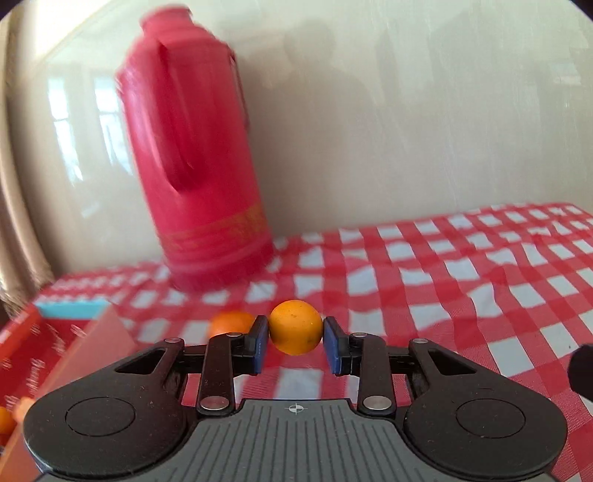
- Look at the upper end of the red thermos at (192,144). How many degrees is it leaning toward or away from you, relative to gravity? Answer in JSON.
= {"direction": "toward", "degrees": 2}
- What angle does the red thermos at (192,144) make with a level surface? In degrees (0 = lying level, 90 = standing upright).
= 87 deg
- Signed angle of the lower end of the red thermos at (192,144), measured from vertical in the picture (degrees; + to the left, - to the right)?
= -12
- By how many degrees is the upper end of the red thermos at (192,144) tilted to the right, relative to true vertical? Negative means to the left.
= 2
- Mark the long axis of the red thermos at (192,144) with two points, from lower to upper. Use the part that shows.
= (231,285) and (171,5)
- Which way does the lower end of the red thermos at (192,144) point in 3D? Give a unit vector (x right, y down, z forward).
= x=0.15, y=0.89, z=0.42
